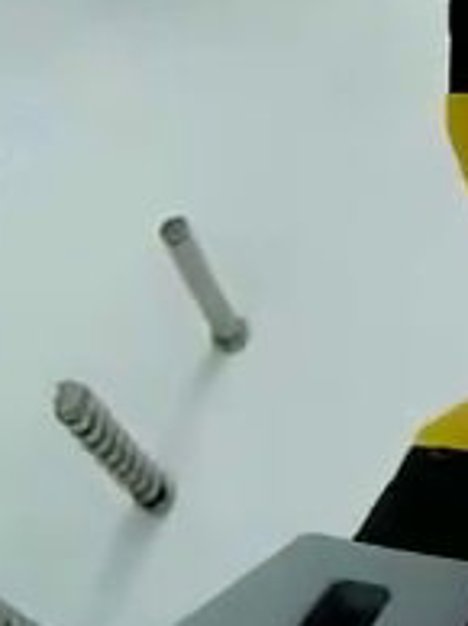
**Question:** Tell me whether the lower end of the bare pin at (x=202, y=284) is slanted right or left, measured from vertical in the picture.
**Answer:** right

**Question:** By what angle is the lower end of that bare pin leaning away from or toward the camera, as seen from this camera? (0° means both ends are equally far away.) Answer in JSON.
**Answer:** {"direction": "away", "degrees": 39}

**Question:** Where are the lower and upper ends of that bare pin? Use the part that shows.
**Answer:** (x=240, y=348) and (x=168, y=218)

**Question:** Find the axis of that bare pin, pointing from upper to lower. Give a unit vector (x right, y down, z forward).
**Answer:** x=0.36, y=0.65, z=0.67

